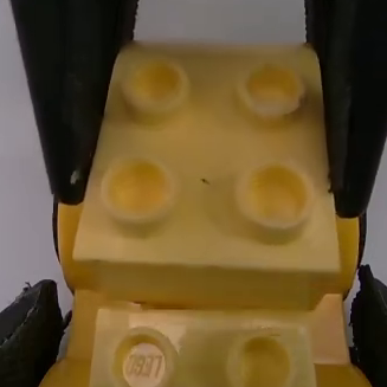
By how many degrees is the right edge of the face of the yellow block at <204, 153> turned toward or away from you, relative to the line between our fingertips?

Toward me by 3 degrees

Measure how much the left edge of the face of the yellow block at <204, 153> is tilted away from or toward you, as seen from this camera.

Away from me by 3 degrees

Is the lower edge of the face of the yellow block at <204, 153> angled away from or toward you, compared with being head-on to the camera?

Toward me

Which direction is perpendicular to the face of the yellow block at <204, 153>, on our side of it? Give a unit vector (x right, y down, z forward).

x=-0.07, y=-0.29, z=-0.95

